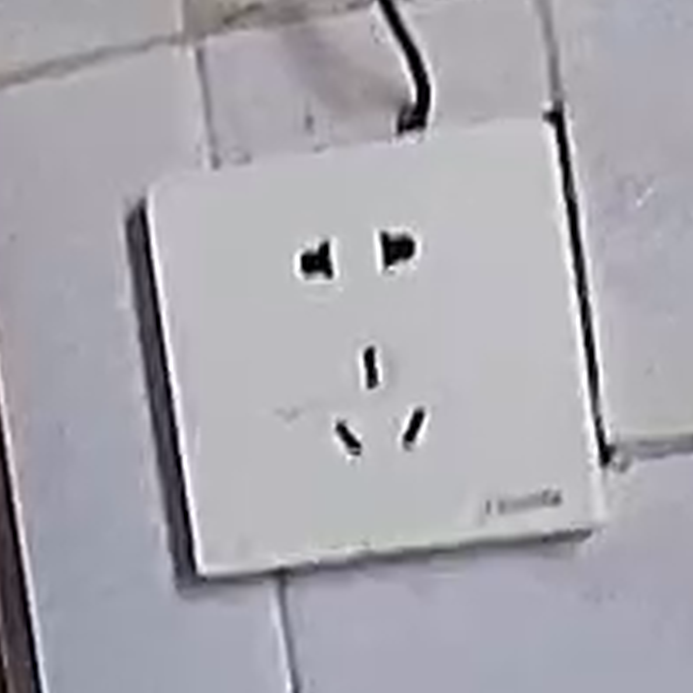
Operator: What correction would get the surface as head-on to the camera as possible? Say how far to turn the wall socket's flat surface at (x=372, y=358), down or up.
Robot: turn it 5 degrees down
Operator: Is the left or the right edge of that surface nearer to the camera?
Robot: right
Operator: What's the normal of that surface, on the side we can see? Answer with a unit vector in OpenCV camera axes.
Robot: (-0.29, -0.09, -0.95)
